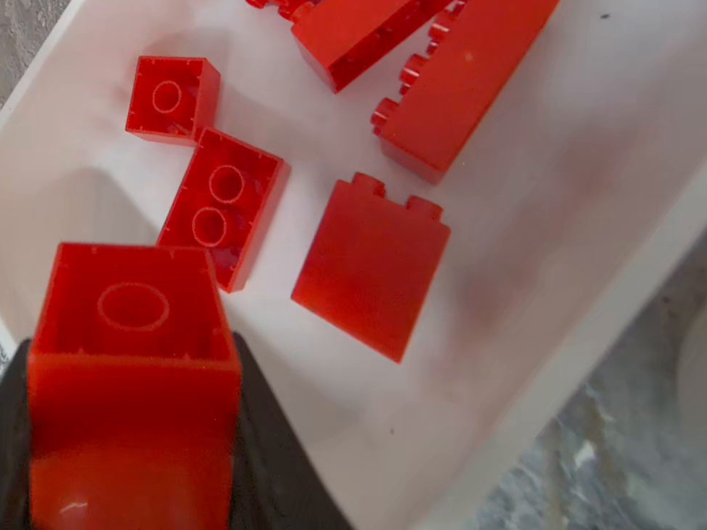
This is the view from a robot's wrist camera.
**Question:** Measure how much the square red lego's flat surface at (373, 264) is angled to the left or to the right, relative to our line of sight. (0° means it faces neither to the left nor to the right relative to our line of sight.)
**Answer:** 4 degrees to the left

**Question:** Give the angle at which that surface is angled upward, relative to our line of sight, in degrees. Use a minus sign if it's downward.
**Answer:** 2

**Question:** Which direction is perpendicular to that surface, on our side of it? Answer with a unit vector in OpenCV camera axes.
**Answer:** x=-0.09, y=-0.02, z=-1.00

